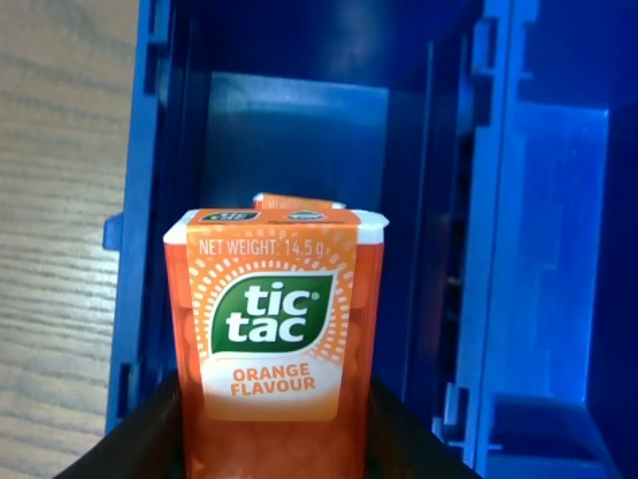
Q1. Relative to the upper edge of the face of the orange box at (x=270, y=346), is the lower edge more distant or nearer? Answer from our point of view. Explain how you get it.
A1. Normal (right, down, forward): (0.11, 0.19, -0.98)
Result: more distant

